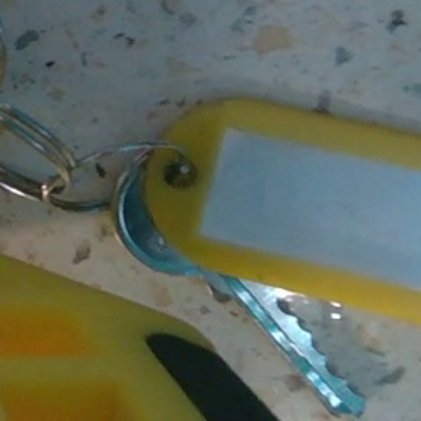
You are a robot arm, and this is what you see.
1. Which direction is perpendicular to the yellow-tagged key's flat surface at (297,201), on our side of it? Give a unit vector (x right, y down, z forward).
[0.27, 0.35, -0.90]
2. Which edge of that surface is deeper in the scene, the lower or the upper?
the lower edge
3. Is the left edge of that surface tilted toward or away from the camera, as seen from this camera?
toward the camera
